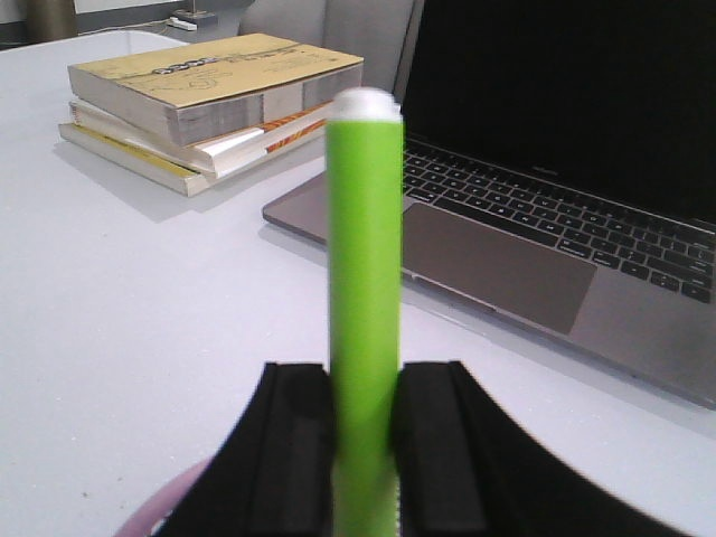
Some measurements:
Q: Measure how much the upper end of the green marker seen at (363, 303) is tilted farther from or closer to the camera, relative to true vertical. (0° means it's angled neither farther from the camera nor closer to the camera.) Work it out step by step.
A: Ends: upper (365, 87); lower (361, 536)
Axis, lower to upper (right, down, forward): (0.01, -0.97, -0.26)
Up: (0.07, -0.80, -0.59)
Result: Farther by 21 degrees
